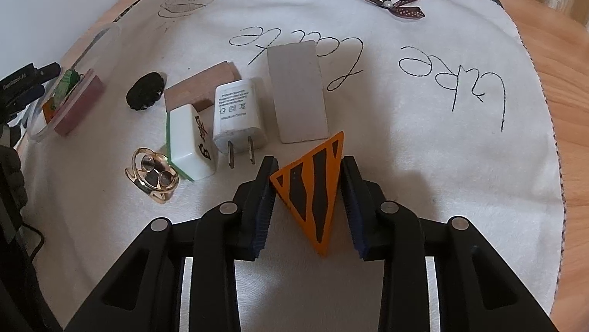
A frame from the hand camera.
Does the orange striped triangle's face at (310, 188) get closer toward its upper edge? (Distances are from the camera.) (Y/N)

N

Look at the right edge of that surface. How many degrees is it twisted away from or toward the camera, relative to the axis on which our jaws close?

Toward the camera by 2 deg.

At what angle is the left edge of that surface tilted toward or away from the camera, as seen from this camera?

Away from the camera by 2 deg.

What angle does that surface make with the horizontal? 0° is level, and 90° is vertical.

9 deg.

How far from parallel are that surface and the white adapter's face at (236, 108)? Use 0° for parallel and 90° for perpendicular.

10 deg.

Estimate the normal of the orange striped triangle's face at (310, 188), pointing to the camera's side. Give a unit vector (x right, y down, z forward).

[-0.09, -0.27, -0.96]

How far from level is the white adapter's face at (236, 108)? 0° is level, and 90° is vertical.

3 deg.

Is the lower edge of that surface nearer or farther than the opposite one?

Nearer.

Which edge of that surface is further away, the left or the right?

The left edge.

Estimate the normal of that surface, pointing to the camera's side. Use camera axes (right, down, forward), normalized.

[-0.15, -0.43, -0.89]

